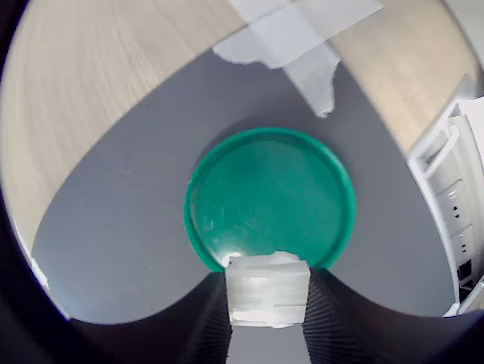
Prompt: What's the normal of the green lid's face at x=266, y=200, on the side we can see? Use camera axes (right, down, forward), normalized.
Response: [0.05, 0.11, -0.99]

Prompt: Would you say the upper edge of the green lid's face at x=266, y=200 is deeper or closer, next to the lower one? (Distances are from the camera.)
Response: closer

